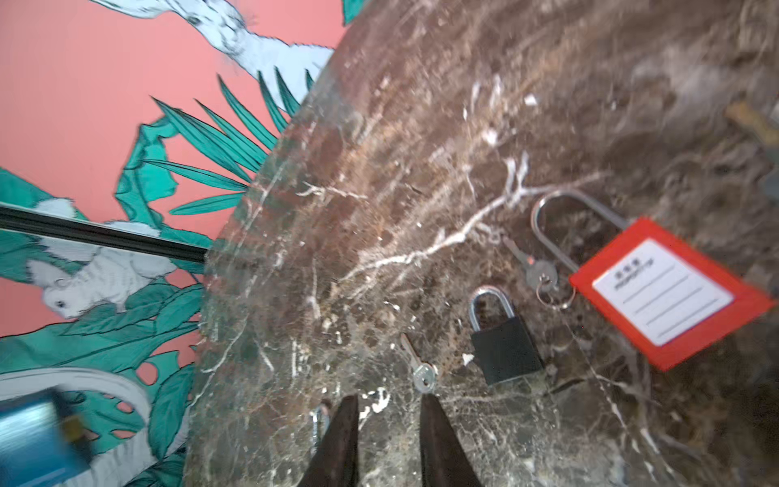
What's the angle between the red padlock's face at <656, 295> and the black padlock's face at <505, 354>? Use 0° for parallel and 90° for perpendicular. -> 3 degrees
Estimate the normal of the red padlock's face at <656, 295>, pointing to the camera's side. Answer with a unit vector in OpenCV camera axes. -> x=-0.69, y=-0.24, z=-0.69
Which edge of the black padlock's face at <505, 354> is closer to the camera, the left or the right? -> Right
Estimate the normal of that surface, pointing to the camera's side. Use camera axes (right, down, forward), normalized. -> x=-0.65, y=-0.23, z=-0.73
